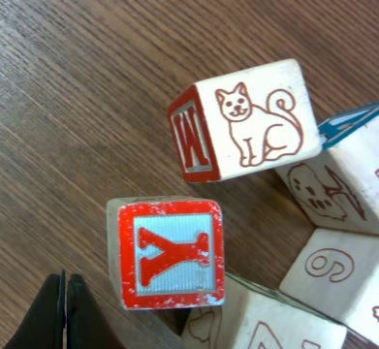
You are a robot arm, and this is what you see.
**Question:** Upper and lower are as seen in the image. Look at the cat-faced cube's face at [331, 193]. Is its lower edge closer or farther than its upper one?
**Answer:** Farther.

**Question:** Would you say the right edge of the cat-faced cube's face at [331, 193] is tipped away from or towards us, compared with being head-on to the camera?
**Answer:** Towards us.

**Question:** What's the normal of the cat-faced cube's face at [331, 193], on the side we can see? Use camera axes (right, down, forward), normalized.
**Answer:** [-0.76, 0.57, -0.32]

